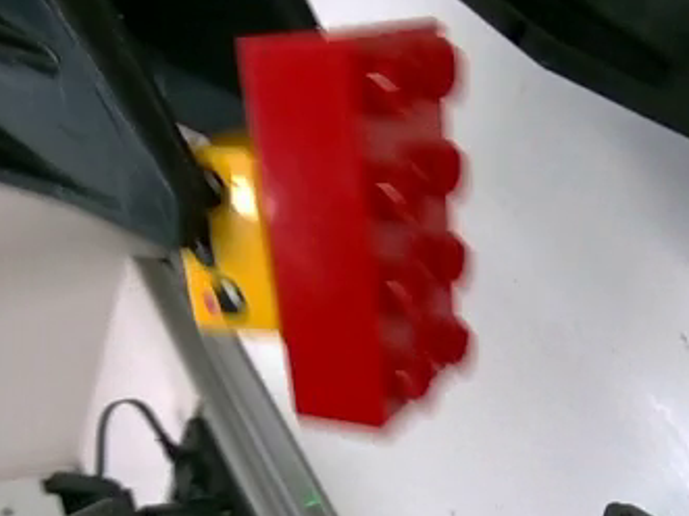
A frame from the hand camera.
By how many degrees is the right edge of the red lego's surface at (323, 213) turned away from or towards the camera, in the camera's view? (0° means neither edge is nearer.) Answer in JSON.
{"direction": "towards", "degrees": 31}

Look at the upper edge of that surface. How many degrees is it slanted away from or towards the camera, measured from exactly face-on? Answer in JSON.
{"direction": "towards", "degrees": 13}

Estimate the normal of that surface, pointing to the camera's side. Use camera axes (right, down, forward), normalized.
[-0.48, 0.23, -0.85]

